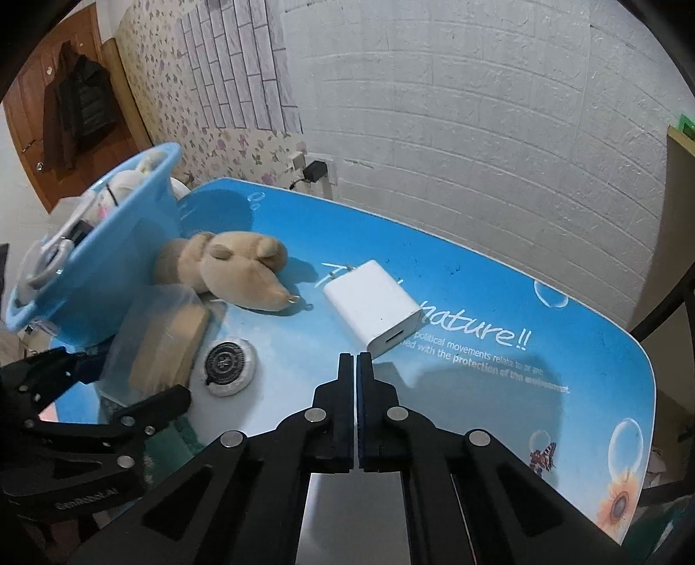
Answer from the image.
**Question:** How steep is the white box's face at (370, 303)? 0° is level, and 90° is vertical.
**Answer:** 3 deg

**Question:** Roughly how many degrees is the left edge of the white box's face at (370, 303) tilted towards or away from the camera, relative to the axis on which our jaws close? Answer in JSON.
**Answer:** {"direction": "away", "degrees": 7}

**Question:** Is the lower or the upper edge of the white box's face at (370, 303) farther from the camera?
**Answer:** upper

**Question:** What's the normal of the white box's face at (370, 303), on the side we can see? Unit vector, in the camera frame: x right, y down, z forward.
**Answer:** x=-0.12, y=-0.60, z=-0.79

